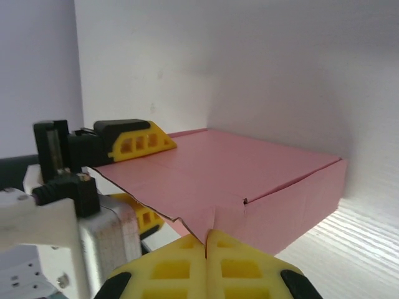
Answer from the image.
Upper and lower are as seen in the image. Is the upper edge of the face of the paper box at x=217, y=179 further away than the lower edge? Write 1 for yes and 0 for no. 1
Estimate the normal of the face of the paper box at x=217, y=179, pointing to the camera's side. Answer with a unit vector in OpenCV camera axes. (0.02, -0.97, -0.26)
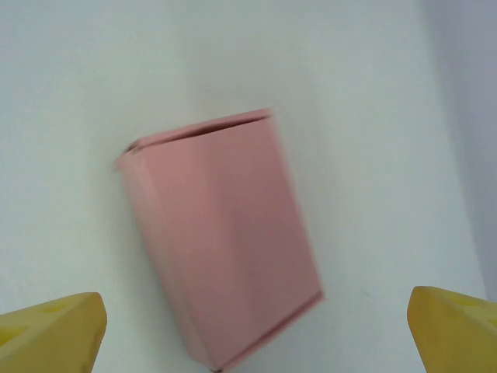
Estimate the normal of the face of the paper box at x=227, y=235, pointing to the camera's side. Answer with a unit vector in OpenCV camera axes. (0.53, -0.06, -0.85)
